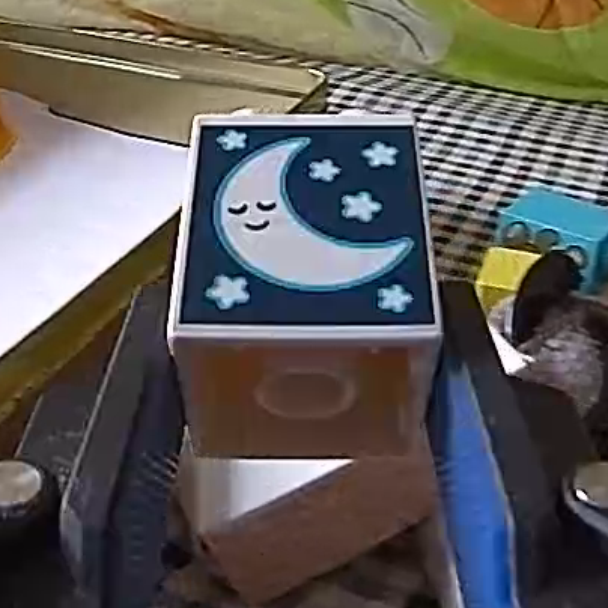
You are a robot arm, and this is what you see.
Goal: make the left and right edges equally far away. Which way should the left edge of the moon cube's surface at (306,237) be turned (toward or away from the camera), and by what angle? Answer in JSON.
{"turn": "none", "degrees": 0}
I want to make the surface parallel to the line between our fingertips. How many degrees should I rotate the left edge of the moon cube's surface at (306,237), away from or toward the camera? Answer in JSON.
{"turn": "toward", "degrees": 1}
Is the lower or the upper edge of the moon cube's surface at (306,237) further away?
upper
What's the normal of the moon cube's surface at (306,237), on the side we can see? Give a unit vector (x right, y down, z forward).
x=-0.01, y=-0.58, z=-0.81
